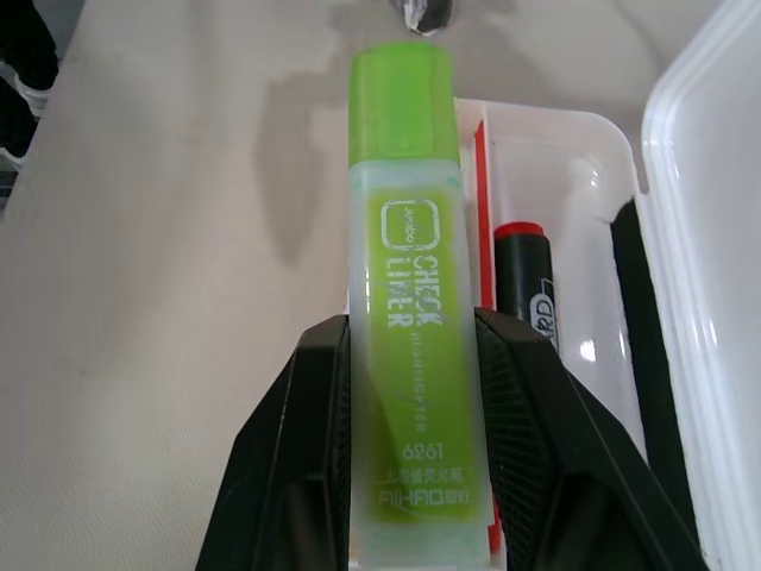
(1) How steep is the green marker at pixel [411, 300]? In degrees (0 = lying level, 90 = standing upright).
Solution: 3 degrees
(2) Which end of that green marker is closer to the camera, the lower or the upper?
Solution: lower
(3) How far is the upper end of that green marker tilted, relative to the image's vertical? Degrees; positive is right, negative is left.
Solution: -4
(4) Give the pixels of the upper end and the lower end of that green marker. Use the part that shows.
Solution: [392, 44] and [430, 567]
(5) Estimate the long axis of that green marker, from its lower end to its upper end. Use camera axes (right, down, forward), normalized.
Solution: x=-0.05, y=-0.94, z=0.33
